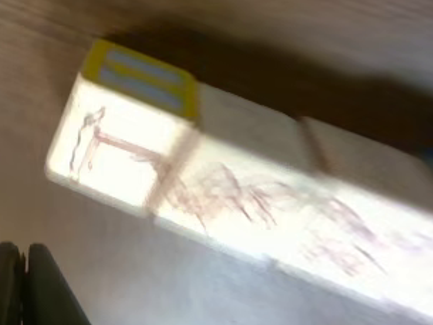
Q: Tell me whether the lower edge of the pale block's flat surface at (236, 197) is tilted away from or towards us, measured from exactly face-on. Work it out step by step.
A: Normal (right, down, forward): (0.09, 0.58, -0.81)
Result: Away from us
